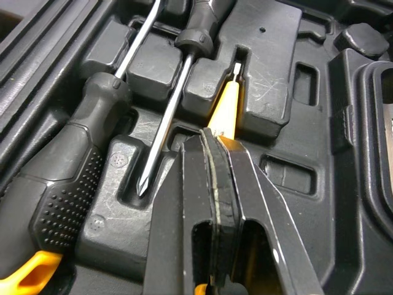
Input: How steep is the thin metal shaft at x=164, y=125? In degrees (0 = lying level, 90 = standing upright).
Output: 3°
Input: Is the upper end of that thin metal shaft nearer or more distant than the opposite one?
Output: more distant
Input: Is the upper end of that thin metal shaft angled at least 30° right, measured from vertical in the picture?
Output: nope
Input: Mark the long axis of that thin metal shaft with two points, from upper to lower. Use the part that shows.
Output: x=191, y=54 and x=138, y=196
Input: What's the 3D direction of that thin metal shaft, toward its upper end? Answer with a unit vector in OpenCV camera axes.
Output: [0.25, -0.86, 0.44]
